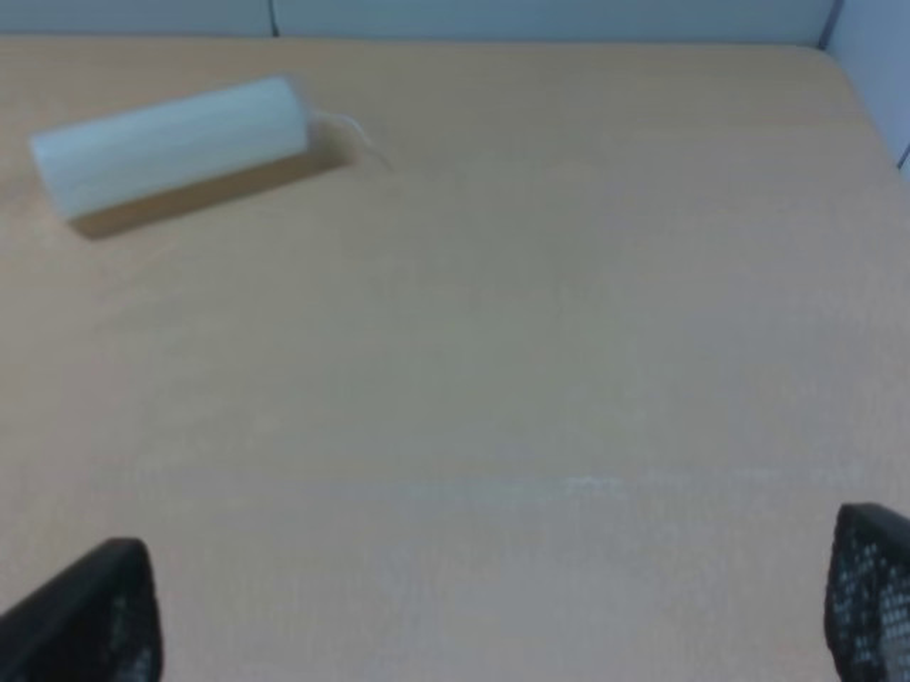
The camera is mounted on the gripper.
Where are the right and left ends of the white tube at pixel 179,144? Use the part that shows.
305,108 and 44,182

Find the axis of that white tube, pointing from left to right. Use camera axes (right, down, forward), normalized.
[0.88, -0.35, 0.32]

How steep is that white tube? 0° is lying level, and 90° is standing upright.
2 deg

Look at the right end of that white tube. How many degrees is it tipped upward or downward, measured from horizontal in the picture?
upward by 16 deg

